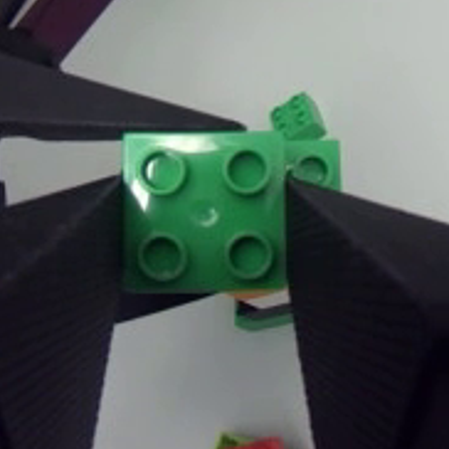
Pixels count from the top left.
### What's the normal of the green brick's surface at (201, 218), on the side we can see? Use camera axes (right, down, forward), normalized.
(0.05, 0.09, -0.99)

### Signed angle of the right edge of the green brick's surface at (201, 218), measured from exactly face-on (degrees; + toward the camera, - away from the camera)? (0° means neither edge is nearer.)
0

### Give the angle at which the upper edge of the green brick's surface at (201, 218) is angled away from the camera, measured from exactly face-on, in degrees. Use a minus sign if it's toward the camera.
-5

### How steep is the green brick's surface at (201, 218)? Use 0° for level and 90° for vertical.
49 degrees

